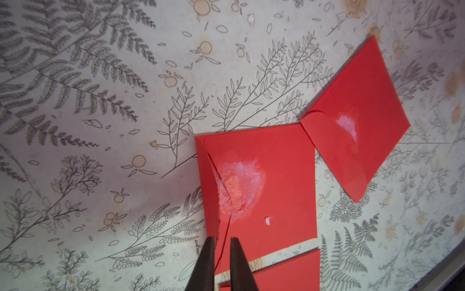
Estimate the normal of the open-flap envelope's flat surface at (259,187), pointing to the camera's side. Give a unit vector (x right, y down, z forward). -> [0.33, 0.09, -0.94]
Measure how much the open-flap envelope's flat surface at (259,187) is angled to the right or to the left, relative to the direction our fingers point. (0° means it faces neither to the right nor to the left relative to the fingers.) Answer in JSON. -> {"direction": "right", "degrees": 18}
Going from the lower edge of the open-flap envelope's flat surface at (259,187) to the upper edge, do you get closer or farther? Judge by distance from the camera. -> closer
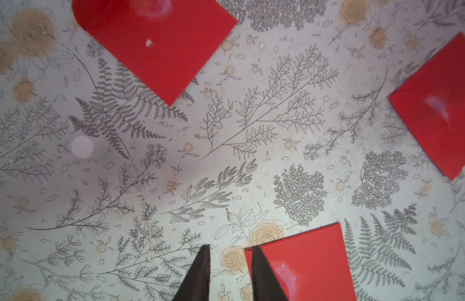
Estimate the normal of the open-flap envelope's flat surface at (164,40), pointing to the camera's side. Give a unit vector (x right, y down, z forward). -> [0.03, -0.01, -1.00]
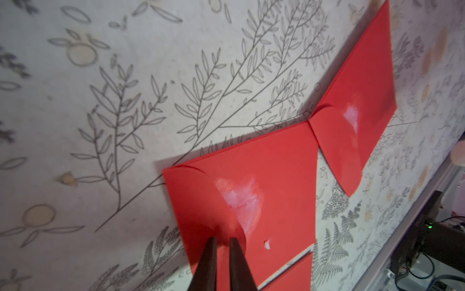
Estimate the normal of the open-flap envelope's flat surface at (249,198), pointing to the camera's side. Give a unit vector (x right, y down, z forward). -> [0.52, 0.17, -0.84]
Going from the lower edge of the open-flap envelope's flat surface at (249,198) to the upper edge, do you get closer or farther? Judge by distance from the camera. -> closer
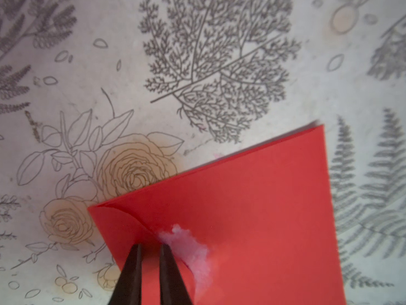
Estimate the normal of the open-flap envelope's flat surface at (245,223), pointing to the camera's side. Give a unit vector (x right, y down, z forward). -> [0.22, 0.32, -0.92]
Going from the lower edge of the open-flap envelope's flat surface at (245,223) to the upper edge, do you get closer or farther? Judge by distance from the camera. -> closer
